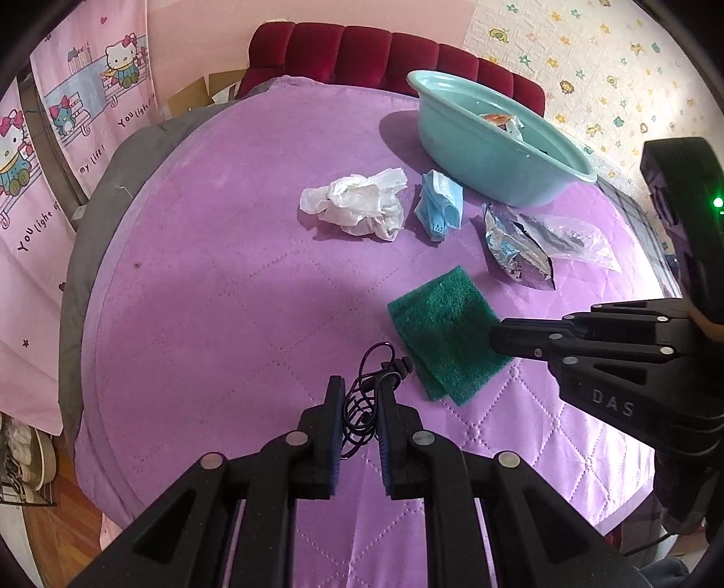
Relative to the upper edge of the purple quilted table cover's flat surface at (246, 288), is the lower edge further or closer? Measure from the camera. closer
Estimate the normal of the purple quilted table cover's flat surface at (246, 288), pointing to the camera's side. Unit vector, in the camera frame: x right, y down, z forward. x=0.20, y=-0.50, z=-0.85
